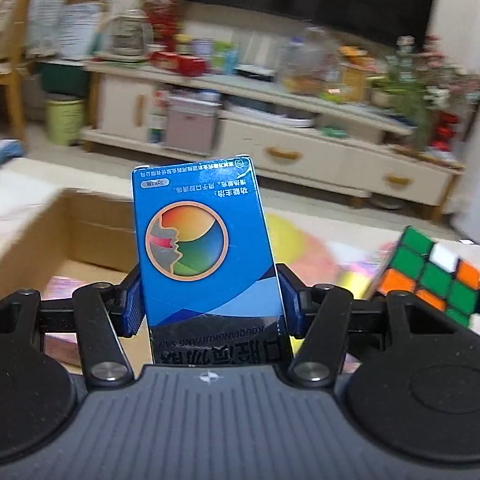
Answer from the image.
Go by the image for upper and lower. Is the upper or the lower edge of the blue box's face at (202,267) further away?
upper
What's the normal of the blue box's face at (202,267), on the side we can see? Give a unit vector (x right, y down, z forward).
[0.04, -0.26, -0.97]
